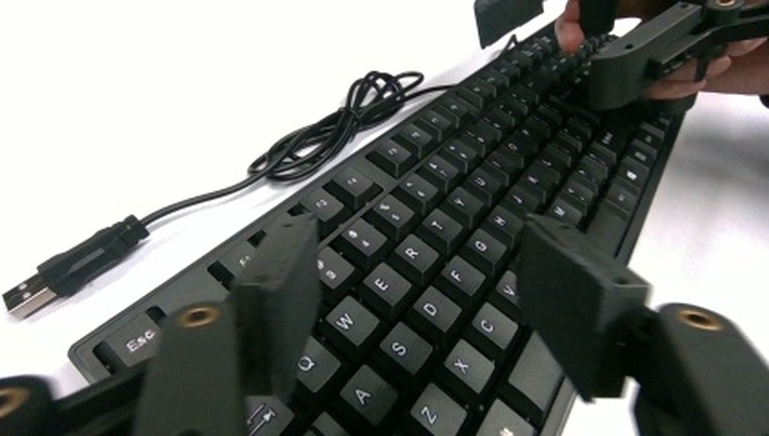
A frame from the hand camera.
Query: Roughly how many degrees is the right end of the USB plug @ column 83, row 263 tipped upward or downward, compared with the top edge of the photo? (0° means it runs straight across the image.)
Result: up by 33 deg
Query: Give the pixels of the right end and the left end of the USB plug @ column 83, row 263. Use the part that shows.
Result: column 143, row 224 and column 9, row 310
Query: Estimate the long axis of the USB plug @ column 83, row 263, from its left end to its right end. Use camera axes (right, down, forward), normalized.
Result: x=0.64, y=-0.59, z=0.49
